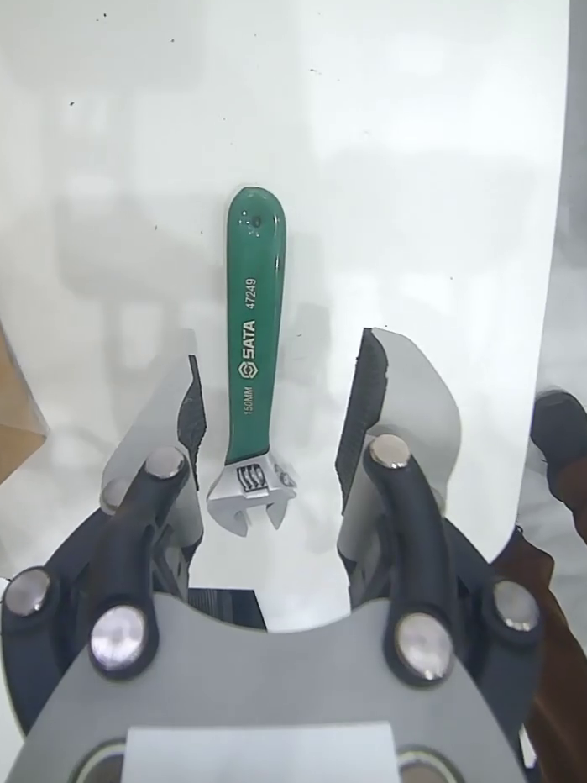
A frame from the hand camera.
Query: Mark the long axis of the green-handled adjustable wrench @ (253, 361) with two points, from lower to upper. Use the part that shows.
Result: (249, 535) and (258, 187)
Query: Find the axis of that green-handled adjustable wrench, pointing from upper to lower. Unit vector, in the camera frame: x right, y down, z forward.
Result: (-0.06, 0.90, 0.44)
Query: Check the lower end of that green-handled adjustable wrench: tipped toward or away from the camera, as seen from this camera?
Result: Away.
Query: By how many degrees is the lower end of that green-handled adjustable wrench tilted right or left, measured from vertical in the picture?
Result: 1° left.
